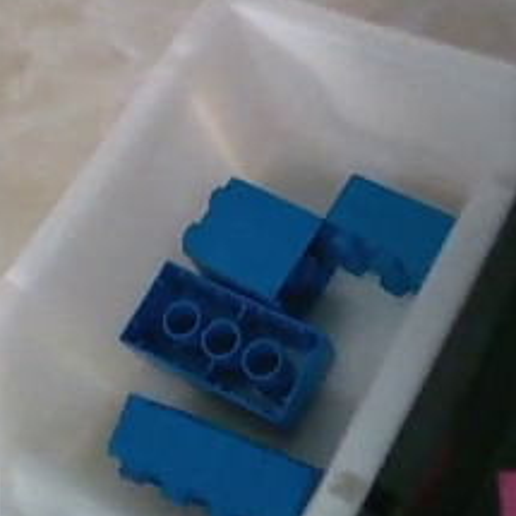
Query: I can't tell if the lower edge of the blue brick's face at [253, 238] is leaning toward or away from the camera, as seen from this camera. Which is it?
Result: Toward
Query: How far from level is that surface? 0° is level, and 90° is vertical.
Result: 2°
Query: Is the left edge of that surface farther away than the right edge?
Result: Yep
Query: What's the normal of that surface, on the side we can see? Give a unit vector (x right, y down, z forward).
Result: x=-0.30, y=-0.40, z=-0.87
